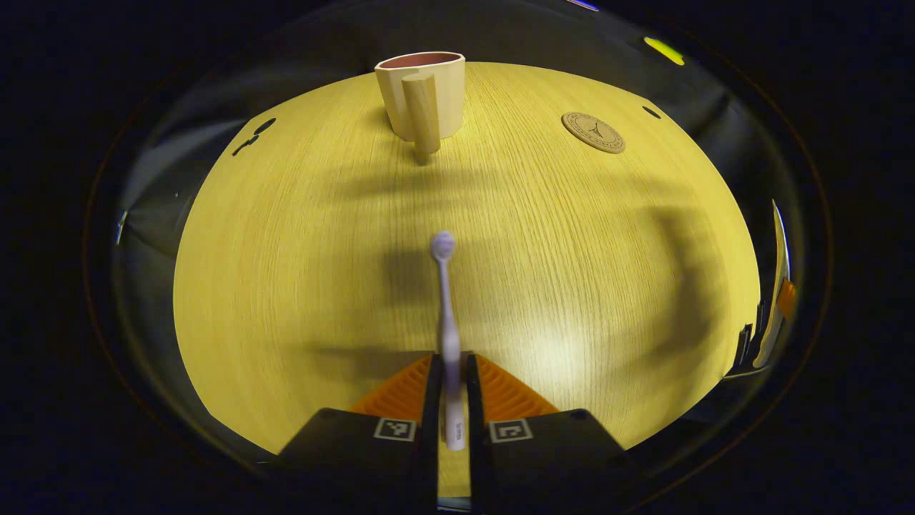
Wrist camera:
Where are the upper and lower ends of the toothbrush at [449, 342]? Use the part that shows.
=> [441, 231] and [459, 450]
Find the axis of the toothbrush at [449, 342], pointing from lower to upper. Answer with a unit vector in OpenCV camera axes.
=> [-0.07, -0.94, 0.34]
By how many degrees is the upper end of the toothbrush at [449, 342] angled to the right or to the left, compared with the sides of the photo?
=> 5 degrees to the left.
